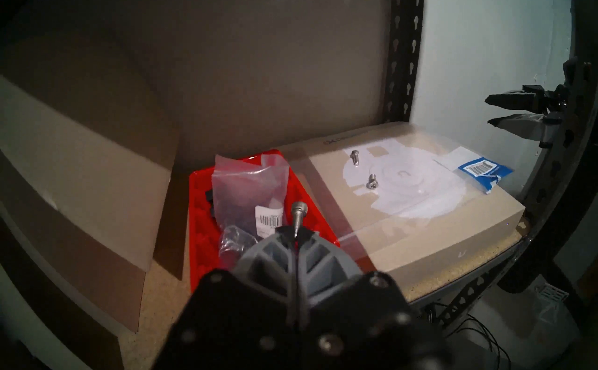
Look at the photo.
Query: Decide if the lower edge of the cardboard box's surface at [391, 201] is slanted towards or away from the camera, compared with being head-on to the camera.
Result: Towards the camera
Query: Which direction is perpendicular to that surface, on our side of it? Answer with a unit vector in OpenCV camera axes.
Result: (-0.09, -0.78, -0.62)
